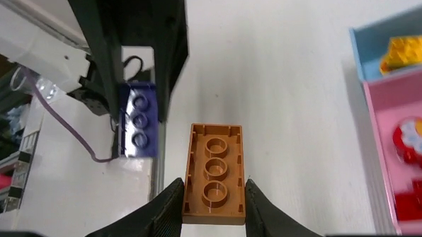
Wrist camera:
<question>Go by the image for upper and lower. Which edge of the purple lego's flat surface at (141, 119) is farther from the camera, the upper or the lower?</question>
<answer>Upper.</answer>
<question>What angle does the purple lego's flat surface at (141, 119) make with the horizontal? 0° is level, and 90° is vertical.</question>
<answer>40°.</answer>
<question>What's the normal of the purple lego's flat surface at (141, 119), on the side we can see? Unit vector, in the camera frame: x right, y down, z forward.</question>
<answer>[0.05, -0.23, -0.97]</answer>
